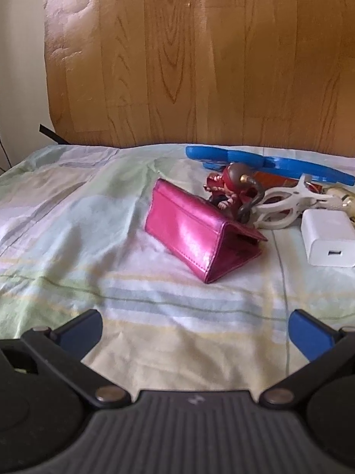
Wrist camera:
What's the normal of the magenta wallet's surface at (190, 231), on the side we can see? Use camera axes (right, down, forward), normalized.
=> (-0.79, 0.00, -0.62)
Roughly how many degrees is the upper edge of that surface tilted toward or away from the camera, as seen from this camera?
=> Away by 1 deg.
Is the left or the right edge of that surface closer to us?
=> Right.
